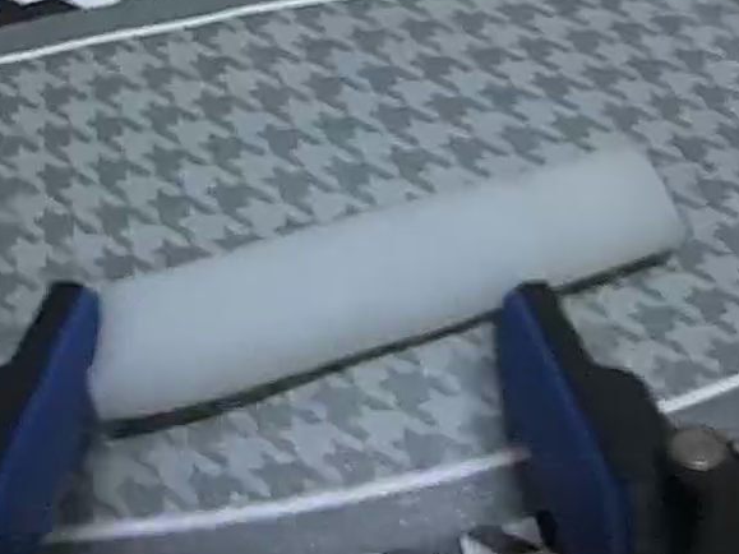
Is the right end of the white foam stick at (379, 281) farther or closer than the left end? farther
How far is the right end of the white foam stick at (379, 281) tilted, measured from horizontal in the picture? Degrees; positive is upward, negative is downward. 17
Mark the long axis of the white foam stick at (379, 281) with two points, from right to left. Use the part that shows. (668, 181) and (83, 361)
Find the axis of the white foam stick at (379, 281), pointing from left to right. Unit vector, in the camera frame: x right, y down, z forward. [0.95, -0.29, 0.14]
